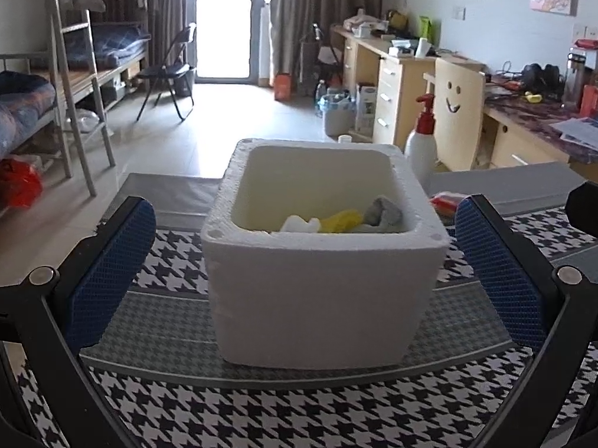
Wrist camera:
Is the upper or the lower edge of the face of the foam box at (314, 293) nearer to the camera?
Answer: Upper.
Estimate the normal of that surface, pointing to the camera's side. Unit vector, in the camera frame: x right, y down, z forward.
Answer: [-0.01, 0.60, -0.80]
